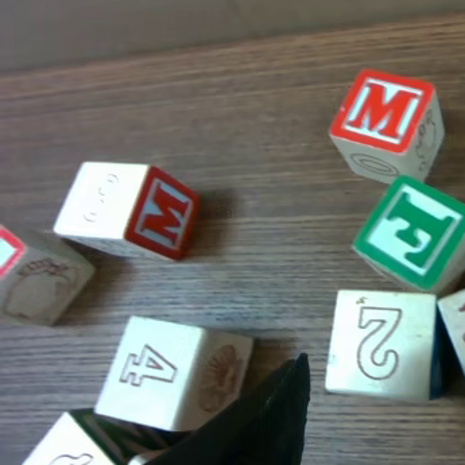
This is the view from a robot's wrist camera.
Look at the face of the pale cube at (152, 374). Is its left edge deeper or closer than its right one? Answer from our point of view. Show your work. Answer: Normal (right, down, forward): x=-0.54, y=-0.28, z=-0.79
Result: deeper
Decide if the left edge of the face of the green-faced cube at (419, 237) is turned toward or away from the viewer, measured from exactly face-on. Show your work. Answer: Normal (right, down, forward): x=-0.53, y=-0.33, z=-0.78
Result: away from the viewer
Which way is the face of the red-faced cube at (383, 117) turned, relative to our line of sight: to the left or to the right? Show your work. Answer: Normal (right, down, forward): x=-0.52, y=-0.31, z=-0.80
Result: to the left
